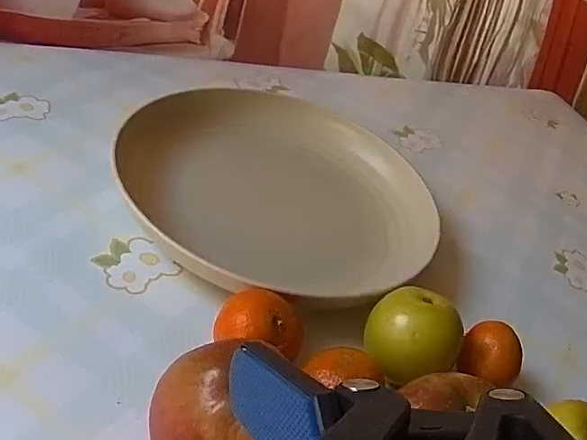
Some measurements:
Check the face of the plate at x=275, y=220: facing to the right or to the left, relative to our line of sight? to the right
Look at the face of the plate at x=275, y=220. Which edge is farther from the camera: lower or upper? the upper edge
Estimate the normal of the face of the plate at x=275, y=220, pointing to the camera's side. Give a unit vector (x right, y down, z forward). x=0.27, y=-0.76, z=-0.59
